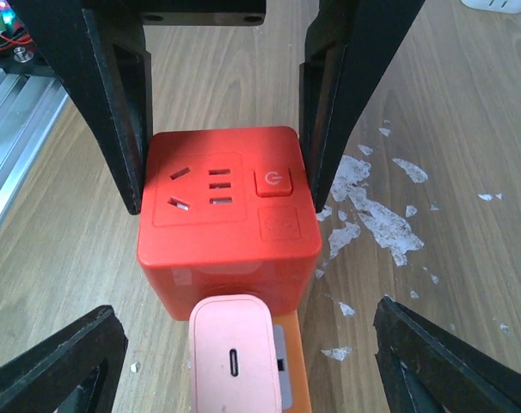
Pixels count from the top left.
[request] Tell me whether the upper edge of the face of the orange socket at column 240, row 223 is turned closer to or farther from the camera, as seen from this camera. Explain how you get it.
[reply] Normal (right, down, forward): [0.04, -0.55, -0.83]
Result: farther from the camera
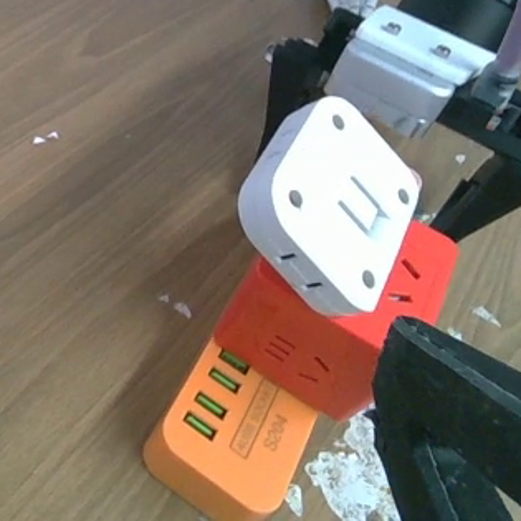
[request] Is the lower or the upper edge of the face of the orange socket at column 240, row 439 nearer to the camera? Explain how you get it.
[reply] Normal (right, down, forward): [0.31, -0.48, -0.82]
Result: the lower edge
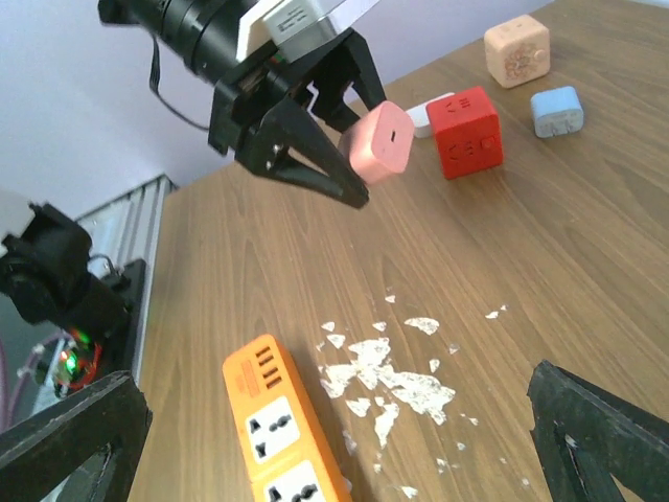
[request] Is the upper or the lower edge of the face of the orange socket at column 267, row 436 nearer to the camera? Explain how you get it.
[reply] Normal (right, down, forward): [-0.37, -0.65, -0.67]
Result: the lower edge
